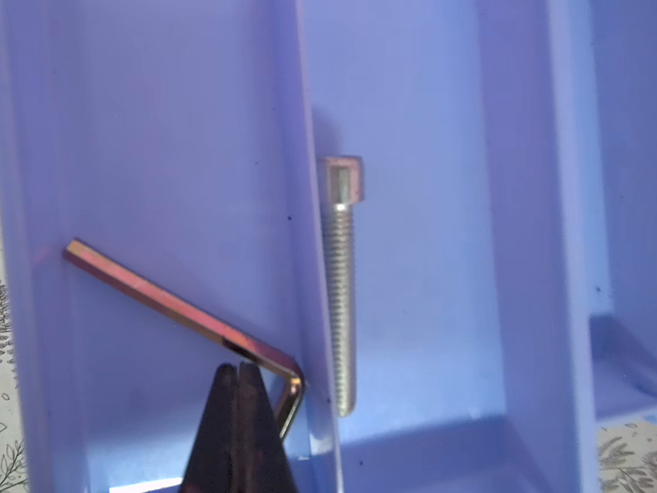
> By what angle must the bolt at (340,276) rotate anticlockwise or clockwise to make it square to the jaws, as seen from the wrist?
turn it clockwise by 4 degrees
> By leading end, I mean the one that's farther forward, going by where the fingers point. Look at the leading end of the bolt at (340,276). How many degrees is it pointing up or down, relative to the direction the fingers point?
up by 68 degrees
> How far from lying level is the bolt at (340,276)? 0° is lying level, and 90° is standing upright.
4 degrees
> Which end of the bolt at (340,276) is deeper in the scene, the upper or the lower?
the lower end
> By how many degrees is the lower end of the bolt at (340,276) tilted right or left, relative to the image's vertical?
right by 2 degrees
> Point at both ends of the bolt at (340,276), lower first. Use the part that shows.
(345,417) and (336,156)
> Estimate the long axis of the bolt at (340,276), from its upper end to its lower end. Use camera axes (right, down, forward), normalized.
(0.02, 0.95, 0.30)
